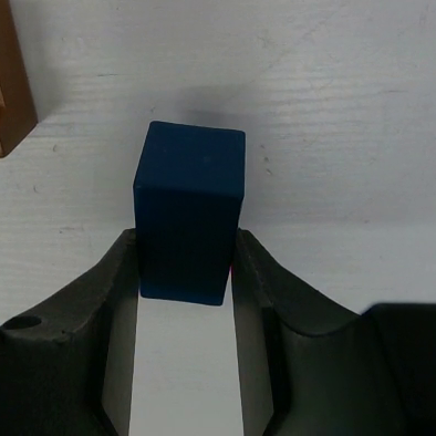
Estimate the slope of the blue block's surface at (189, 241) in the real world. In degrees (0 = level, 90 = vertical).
10°
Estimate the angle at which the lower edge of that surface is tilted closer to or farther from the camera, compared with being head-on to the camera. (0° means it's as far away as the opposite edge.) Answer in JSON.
{"direction": "farther", "degrees": 46}
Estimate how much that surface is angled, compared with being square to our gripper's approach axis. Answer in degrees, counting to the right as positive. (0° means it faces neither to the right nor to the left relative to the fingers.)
-3
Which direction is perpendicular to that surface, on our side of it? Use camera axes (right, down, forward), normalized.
[-0.01, 0.68, -0.73]
